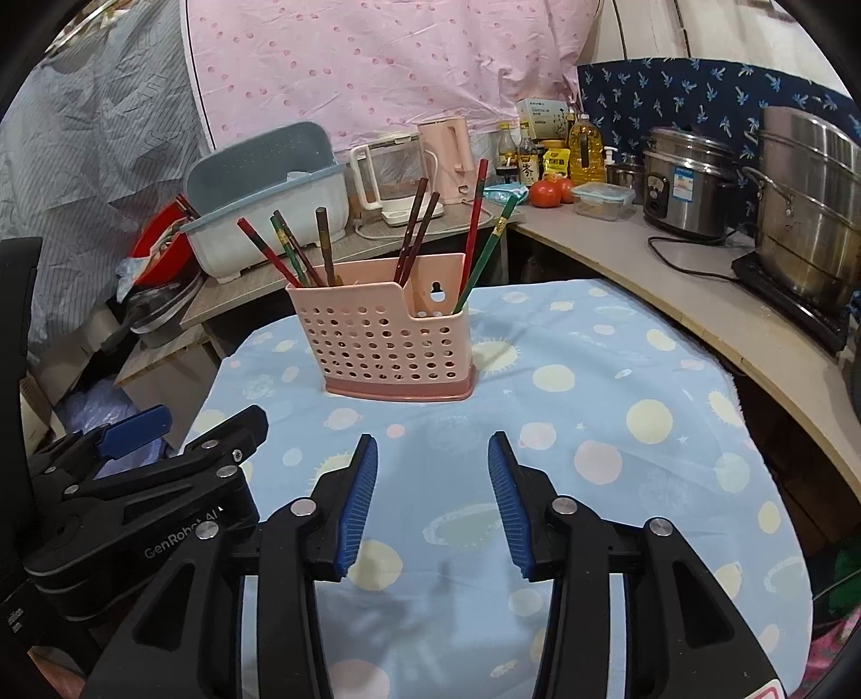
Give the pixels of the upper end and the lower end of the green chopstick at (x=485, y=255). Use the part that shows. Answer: (x=516, y=195) and (x=454, y=315)
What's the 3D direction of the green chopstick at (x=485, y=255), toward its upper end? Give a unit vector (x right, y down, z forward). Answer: [0.37, -0.74, -0.56]
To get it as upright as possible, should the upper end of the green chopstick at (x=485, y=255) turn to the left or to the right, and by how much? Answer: Turn it to the left by 30 degrees
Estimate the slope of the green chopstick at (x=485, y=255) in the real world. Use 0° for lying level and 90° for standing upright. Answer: 60 degrees
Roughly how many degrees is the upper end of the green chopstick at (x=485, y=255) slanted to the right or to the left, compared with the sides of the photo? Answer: To the right by 27 degrees
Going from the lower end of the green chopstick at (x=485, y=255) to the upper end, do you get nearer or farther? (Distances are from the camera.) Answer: Nearer
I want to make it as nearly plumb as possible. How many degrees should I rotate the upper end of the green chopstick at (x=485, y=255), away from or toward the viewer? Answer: Turn it toward the viewer by 3 degrees
